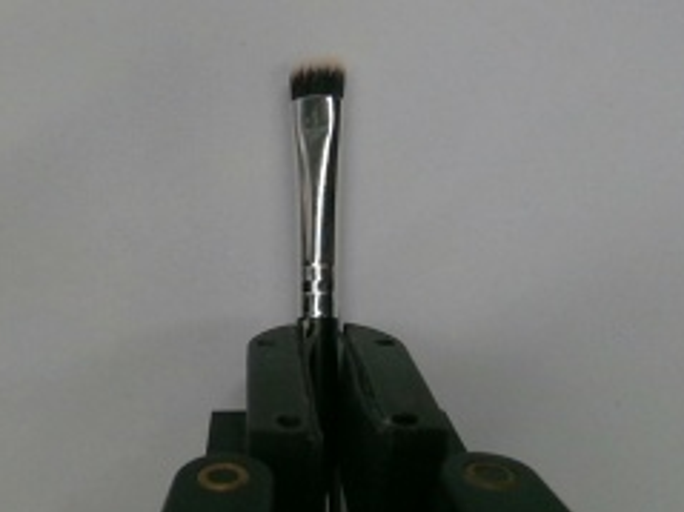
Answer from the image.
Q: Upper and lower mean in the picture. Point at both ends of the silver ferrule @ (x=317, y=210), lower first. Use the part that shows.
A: (x=318, y=318) and (x=317, y=95)
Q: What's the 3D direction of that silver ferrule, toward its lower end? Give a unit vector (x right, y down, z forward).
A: x=0.02, y=0.97, z=-0.23
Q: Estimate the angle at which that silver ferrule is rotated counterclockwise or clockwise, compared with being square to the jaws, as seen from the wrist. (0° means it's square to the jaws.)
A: 0°.
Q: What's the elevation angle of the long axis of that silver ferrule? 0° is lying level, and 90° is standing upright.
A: 1°.
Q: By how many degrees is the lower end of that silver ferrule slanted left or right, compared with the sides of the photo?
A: 0°.
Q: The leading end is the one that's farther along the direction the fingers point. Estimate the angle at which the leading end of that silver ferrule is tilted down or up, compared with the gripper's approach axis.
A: Up by 67°.
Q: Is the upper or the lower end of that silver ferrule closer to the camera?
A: Lower.
